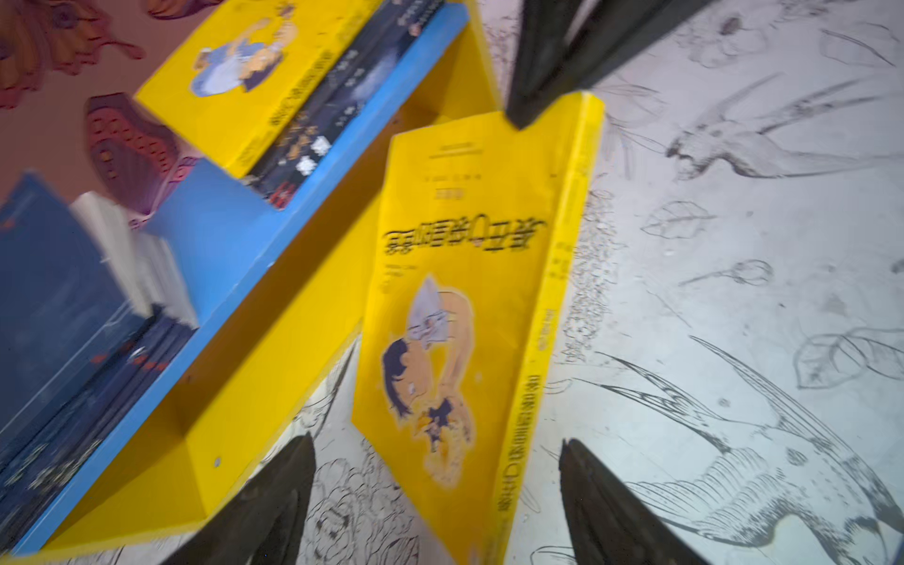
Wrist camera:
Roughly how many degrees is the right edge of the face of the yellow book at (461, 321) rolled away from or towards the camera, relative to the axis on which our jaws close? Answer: Towards the camera by 51 degrees.
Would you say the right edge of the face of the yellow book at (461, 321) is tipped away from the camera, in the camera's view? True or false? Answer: False.
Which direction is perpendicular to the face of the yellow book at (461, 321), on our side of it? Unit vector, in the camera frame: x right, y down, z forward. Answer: x=-0.73, y=-0.07, z=-0.68
